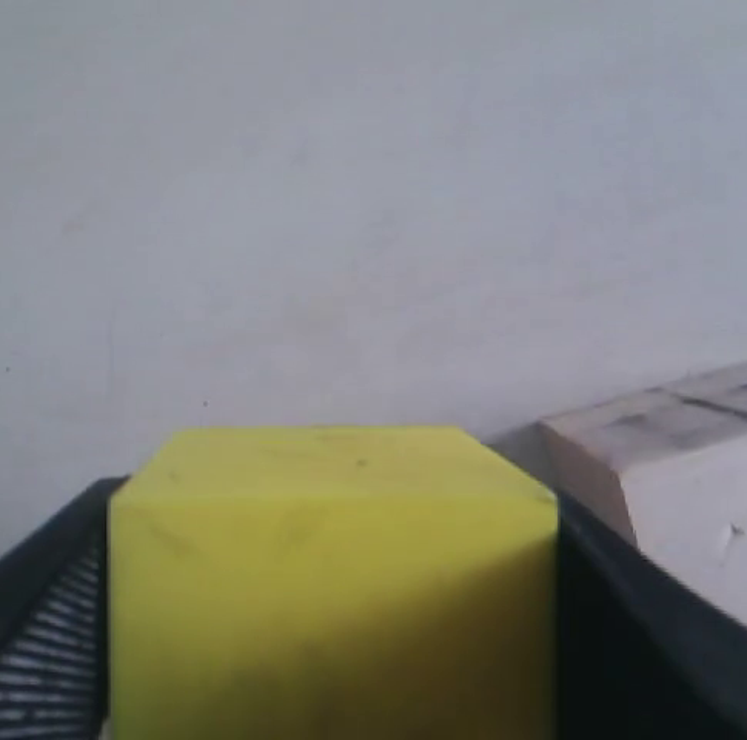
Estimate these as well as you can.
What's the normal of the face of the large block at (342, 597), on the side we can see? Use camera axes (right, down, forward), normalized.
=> [0.12, 0.02, -0.99]
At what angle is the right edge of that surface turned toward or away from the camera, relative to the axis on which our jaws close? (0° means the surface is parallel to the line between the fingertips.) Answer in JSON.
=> {"direction": "away", "degrees": 3}
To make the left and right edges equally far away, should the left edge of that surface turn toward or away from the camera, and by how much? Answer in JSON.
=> {"turn": "away", "degrees": 5}
